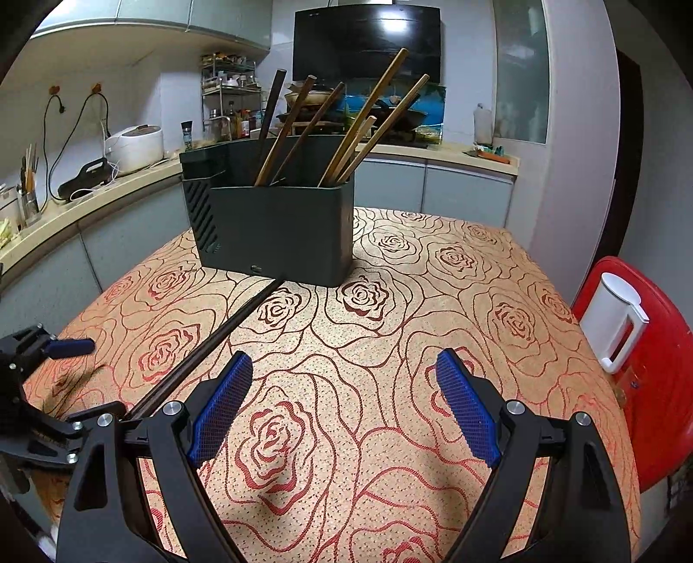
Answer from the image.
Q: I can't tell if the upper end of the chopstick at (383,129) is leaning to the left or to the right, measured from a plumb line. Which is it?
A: Right
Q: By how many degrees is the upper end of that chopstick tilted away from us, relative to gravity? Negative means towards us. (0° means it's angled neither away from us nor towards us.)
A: 6
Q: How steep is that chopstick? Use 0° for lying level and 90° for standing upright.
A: 55 degrees
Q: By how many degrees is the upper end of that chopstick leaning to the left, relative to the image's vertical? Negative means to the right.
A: -39
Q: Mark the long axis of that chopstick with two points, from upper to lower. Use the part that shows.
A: (429,76) and (338,185)
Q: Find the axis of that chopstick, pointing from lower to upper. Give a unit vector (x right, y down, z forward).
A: x=0.59, y=-0.68, z=-0.44
